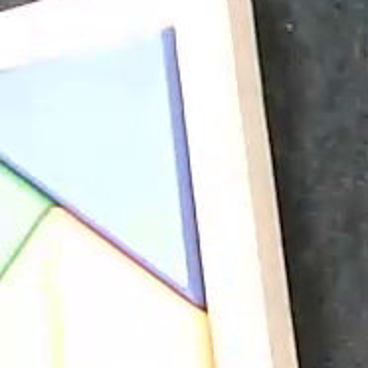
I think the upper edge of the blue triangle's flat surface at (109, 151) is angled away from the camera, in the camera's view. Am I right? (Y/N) Y
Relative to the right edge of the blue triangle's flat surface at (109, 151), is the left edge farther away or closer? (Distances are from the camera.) farther away
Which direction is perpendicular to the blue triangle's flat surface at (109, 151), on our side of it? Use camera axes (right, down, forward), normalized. x=-0.57, y=-0.28, z=-0.77
